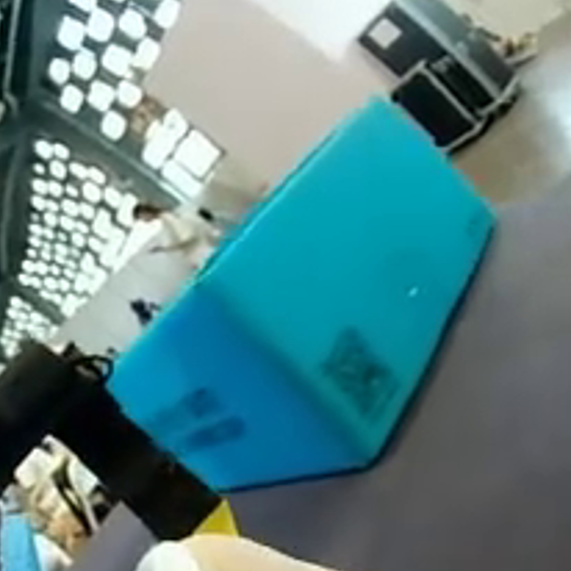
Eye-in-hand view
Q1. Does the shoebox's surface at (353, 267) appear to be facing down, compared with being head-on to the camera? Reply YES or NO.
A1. NO

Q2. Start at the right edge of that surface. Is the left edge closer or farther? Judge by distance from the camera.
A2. Closer

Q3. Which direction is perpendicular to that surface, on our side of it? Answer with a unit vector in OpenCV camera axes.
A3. x=0.53, y=-0.39, z=-0.75

